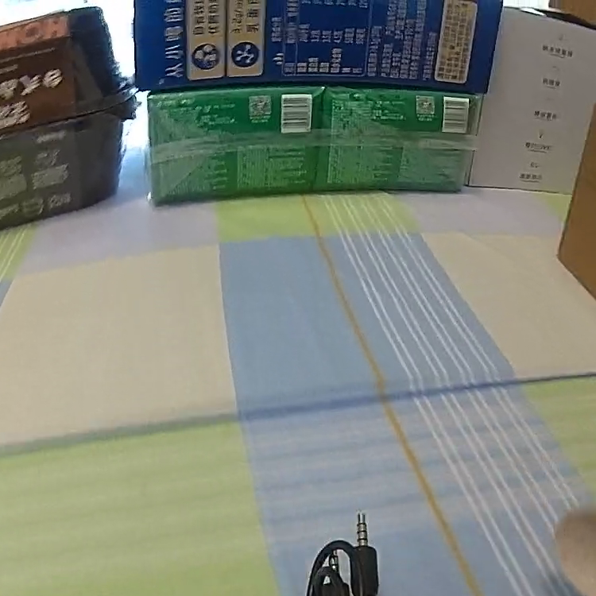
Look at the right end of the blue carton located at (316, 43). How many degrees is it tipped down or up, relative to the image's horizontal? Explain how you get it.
Ends: right (498, 60); left (134, 54)
Result: 1 deg down
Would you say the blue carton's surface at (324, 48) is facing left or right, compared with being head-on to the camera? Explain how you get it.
Normal (right, down, forward): x=0.19, y=0.50, z=-0.85
Result: right
